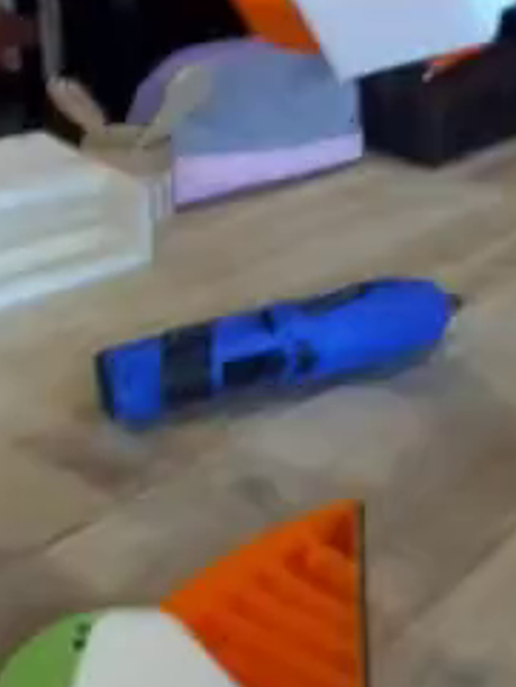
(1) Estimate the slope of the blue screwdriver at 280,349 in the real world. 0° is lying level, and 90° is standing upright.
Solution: 3°
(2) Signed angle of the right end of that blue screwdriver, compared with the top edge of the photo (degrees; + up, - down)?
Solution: 13
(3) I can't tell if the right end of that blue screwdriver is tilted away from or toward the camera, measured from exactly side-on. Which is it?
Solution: Away from the camera
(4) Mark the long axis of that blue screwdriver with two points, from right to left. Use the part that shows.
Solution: 458,306 and 99,392
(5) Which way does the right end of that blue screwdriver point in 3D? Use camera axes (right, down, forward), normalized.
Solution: x=0.89, y=-0.21, z=0.40
